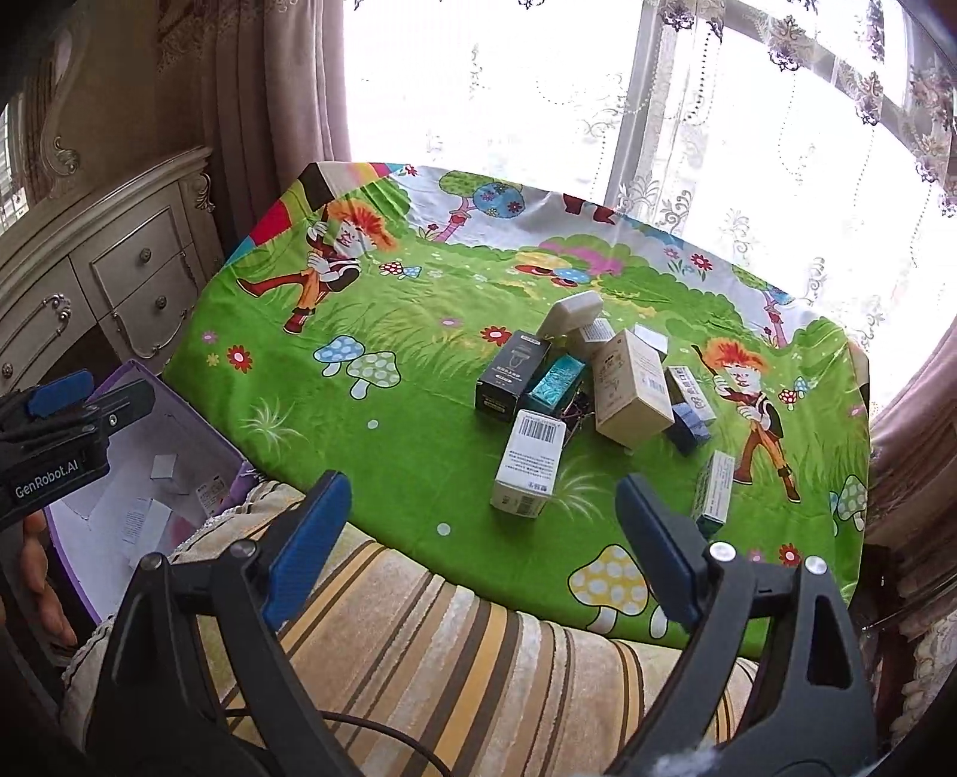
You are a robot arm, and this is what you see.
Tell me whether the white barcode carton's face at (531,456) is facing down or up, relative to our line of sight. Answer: up
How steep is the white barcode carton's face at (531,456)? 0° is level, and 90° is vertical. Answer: 1 degree
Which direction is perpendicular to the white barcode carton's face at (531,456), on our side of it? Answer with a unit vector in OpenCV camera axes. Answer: (0.07, -0.66, -0.75)
